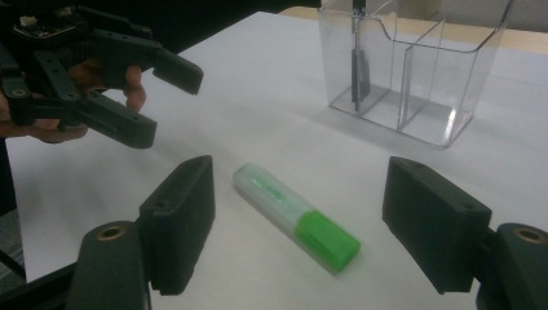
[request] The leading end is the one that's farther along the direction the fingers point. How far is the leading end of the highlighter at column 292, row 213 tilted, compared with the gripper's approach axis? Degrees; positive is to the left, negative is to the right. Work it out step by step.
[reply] Ends: left column 238, row 169; right column 350, row 262
Axis, right to left (right, down, forward): (-0.64, -0.44, 0.63)
Fingers: (-0.01, -0.31, 0.95)
Result: 41
